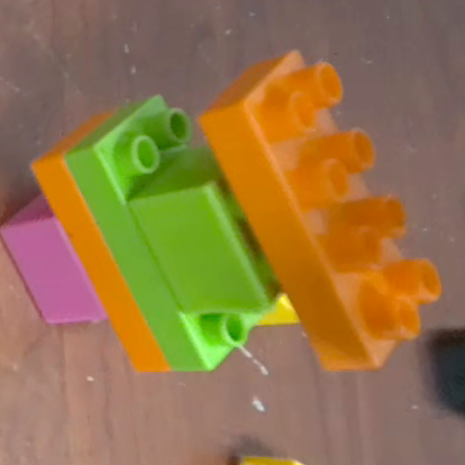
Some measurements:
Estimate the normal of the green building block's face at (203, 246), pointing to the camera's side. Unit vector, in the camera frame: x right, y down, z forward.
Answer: (-0.35, 0.51, -0.79)
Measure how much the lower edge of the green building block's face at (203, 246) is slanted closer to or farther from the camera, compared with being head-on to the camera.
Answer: 34° farther
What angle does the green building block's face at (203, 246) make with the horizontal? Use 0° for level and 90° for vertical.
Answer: 89°
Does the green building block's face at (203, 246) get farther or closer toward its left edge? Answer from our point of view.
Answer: farther
